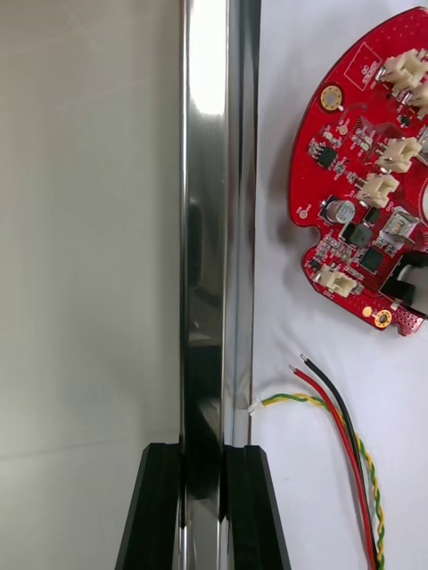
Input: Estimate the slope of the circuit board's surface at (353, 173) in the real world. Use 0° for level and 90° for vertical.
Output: 8°
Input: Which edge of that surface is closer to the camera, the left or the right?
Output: the left edge
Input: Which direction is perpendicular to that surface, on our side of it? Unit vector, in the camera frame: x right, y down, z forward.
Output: (0.16, 0.24, -0.96)
